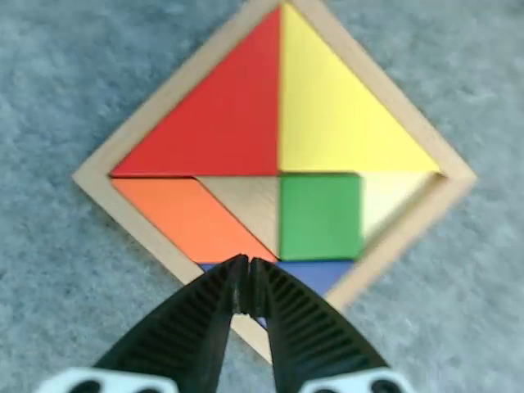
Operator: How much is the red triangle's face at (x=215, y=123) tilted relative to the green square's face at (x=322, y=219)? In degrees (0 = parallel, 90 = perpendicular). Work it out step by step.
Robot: Normal (right, down, forward): x=0.03, y=0.09, z=-1.00
Other normal: x=0.04, y=0.09, z=-0.99
Result: 1 degree
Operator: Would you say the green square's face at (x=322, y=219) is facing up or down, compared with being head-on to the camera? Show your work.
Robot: Normal (right, down, forward): x=0.04, y=0.09, z=-0.99
Result: down
